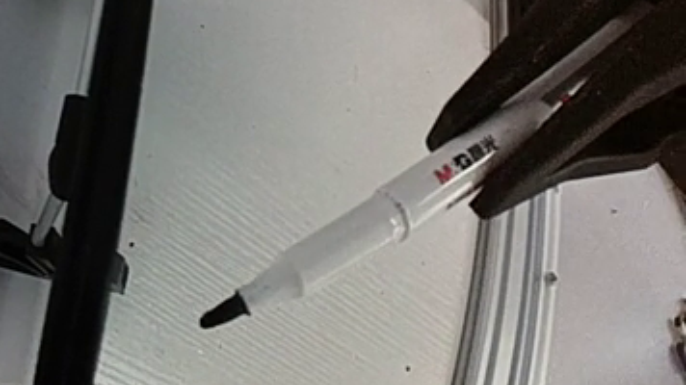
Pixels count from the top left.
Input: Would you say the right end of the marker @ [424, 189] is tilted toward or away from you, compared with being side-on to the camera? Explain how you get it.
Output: Ends: right [629, 22]; left [203, 329]
Axis, left to right (right, down, forward): x=0.78, y=-0.48, z=0.39
Result: Away.
